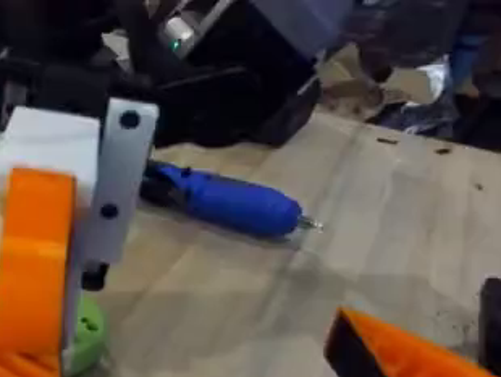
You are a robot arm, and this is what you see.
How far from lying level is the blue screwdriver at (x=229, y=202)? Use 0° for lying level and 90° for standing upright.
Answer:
1°
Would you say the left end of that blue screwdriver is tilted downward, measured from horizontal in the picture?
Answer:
no
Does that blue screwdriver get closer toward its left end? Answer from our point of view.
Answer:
no
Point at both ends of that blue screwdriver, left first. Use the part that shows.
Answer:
(x=143, y=178) and (x=320, y=228)
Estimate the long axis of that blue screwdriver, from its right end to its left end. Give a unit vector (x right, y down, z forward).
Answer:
(-0.94, -0.29, 0.17)
